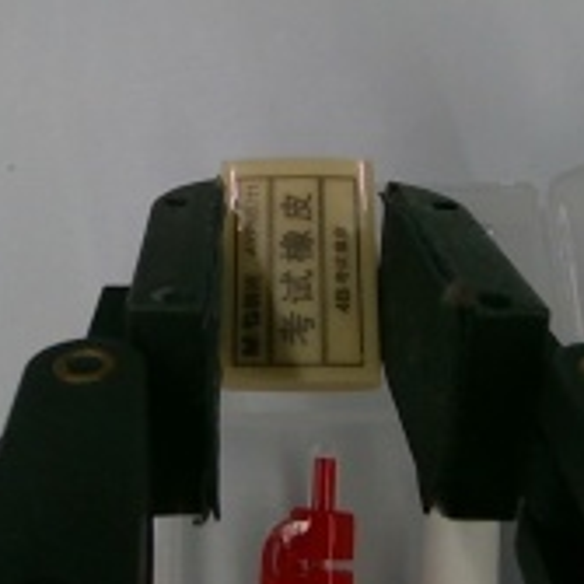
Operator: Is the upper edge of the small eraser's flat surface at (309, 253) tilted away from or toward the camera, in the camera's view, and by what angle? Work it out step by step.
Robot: Normal (right, down, forward): x=-0.02, y=-0.11, z=-0.99
Result: 9° away from the camera.
